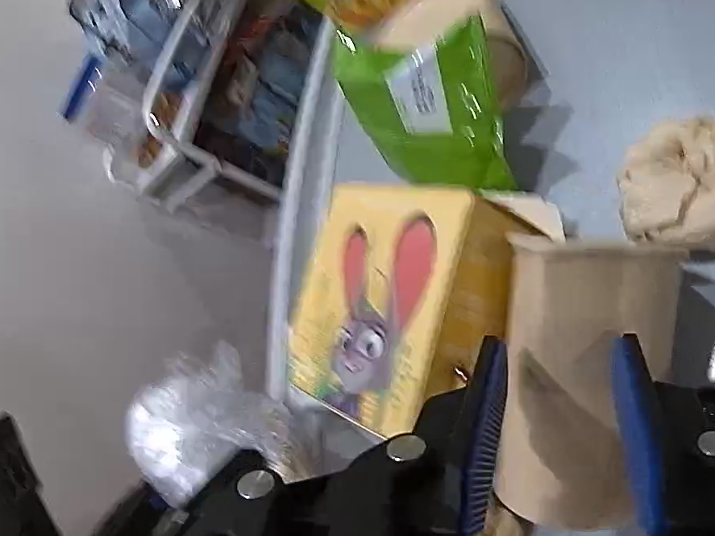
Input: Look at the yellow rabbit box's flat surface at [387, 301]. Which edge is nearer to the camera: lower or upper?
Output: the lower edge
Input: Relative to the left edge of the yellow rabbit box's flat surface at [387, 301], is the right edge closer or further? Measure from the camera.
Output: closer
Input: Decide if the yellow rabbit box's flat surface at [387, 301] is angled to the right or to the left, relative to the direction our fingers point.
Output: to the left
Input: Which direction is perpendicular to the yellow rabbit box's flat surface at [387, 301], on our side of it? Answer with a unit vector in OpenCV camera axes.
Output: [-0.73, -0.26, -0.63]
